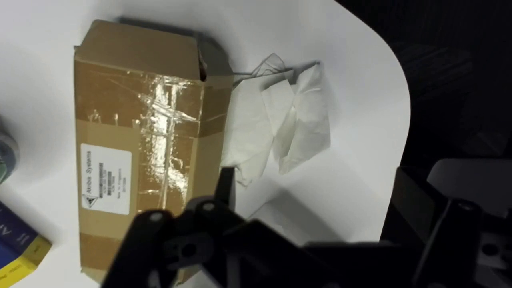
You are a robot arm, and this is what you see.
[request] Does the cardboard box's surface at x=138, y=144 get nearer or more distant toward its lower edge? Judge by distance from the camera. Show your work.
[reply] Normal (right, down, forward): x=-0.01, y=0.37, z=-0.93
Result: More distant.
